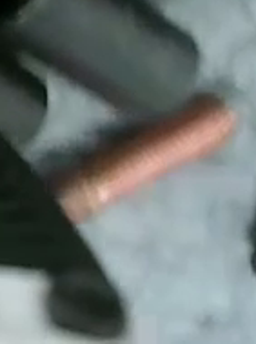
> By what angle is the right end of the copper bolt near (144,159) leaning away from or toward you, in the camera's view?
away by 10°
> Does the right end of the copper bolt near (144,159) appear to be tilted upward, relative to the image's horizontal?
yes
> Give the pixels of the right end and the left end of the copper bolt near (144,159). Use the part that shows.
(232,110) and (60,204)
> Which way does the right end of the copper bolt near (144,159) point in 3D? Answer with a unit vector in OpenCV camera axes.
(0.84, -0.53, 0.15)
